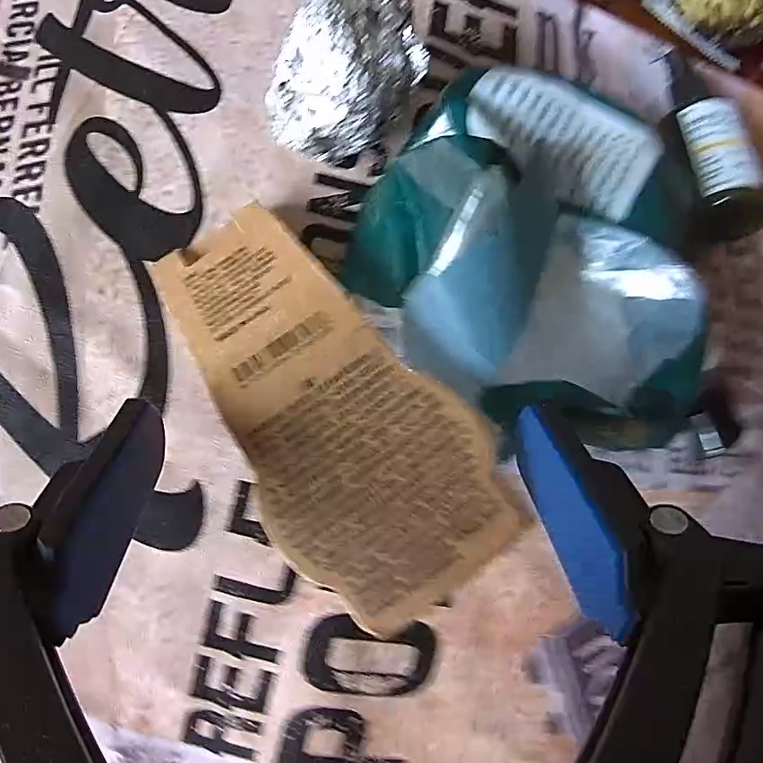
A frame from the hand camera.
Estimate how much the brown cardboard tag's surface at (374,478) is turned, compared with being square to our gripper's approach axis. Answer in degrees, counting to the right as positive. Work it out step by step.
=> Normal (right, down, forward): x=-0.04, y=-0.27, z=-0.96
Fingers: x=-0.08, y=-0.46, z=0.88
Result: -10
